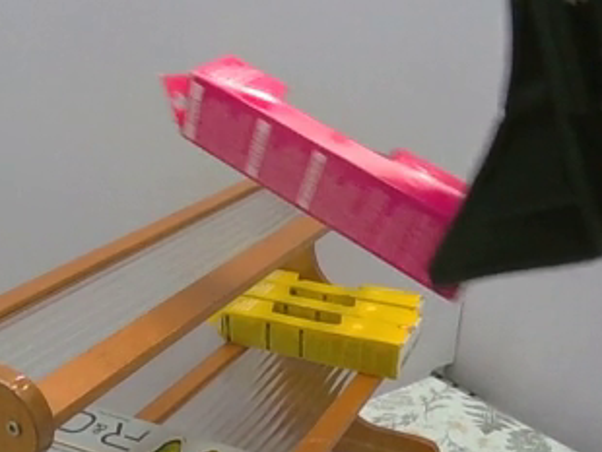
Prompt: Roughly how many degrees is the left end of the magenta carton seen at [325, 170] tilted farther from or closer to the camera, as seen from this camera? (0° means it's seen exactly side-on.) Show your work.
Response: Ends: left [166, 78]; right [477, 259]
Axis, right to left (right, down, forward): [-0.80, -0.47, 0.36]
Result: farther from the camera by 22 degrees

